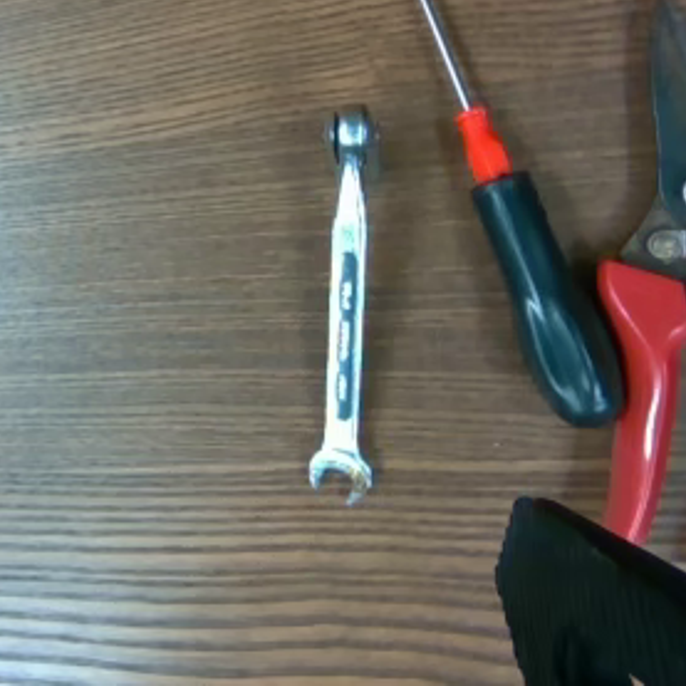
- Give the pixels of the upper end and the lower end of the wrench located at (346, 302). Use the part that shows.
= (354, 107) and (338, 502)
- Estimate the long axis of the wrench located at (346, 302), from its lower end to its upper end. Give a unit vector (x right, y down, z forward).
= [0.05, -0.93, -0.36]
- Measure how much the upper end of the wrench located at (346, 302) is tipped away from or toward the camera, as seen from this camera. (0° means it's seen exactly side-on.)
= toward by 19°
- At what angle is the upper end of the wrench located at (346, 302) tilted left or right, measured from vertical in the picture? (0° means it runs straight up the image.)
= right by 2°
